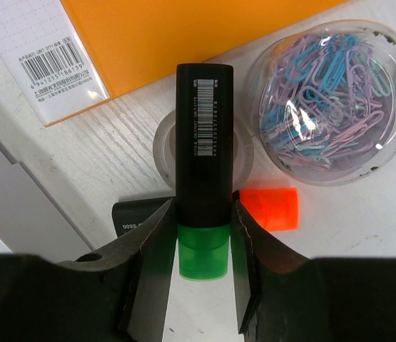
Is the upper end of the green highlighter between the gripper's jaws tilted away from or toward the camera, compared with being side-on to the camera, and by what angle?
16° toward.
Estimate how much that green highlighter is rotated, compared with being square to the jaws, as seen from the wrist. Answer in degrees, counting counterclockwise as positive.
0
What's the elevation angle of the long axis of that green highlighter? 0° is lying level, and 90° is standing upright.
7°.
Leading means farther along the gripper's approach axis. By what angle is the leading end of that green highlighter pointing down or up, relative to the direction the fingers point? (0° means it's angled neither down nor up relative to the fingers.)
53° up.
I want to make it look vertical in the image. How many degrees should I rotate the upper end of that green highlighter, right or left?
0°.
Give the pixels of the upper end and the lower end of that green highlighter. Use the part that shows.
column 204, row 63 and column 204, row 280
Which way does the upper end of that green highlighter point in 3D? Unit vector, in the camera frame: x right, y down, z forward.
x=0.00, y=-0.97, z=-0.23
